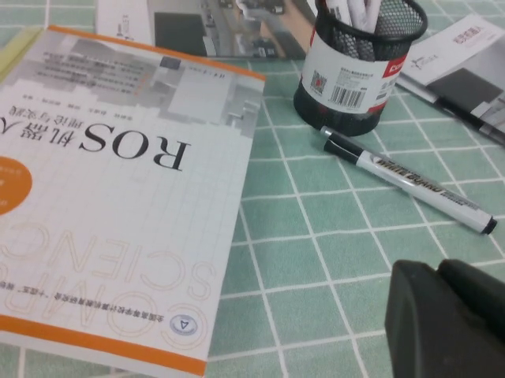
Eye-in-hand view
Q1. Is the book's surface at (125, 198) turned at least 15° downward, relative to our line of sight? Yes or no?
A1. No

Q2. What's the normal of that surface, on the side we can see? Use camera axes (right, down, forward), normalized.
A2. x=0.18, y=-0.65, z=-0.74

